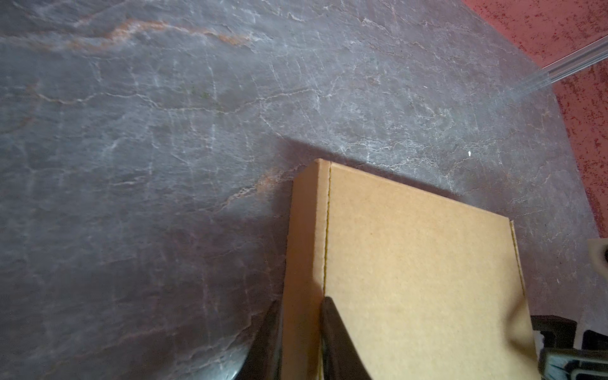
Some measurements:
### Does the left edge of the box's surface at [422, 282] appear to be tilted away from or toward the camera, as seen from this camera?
Toward.

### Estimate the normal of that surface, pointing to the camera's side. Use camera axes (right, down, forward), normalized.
(0.45, -0.25, -0.86)

